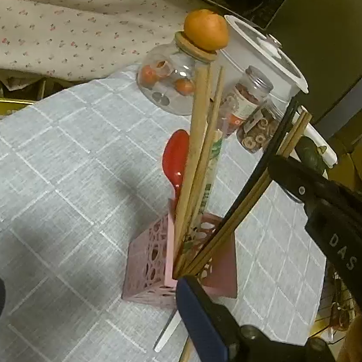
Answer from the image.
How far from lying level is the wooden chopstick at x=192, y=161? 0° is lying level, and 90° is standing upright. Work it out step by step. Ends: upper x=205, y=64; lower x=170, y=258
Axis, lower to upper (right, down, forward): x=0.18, y=-0.89, z=-0.41
Up: x=0.53, y=-0.51, z=-0.67
Result: 56 degrees
